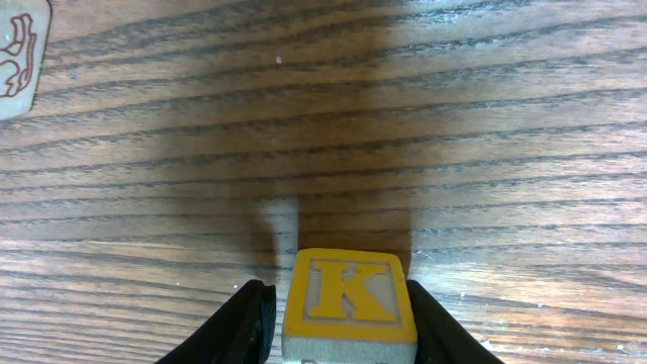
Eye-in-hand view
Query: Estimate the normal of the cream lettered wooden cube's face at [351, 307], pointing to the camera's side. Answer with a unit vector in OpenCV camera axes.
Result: [0.02, -0.84, -0.55]
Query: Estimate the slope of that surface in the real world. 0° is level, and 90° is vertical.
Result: 82°
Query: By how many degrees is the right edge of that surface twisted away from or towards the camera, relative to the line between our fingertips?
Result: Away from the camera by 1°
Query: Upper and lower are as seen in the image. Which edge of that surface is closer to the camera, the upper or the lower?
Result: The lower edge
